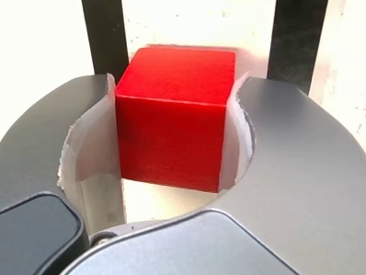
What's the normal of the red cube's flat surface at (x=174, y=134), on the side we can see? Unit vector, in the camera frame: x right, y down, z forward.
x=-0.13, y=0.51, z=-0.85
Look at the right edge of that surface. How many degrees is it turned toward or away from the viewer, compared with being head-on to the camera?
toward the viewer by 10°
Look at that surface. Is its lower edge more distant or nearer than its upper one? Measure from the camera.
more distant
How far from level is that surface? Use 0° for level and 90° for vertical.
8°
